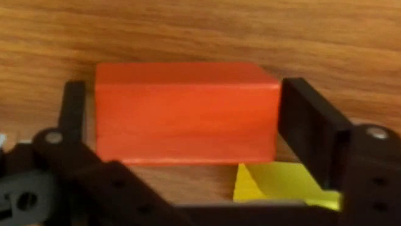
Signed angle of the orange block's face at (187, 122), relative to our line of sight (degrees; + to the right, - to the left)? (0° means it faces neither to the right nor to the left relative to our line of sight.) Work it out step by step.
Normal (right, down, forward): x=0.20, y=0.31, z=-0.93
Result: 10
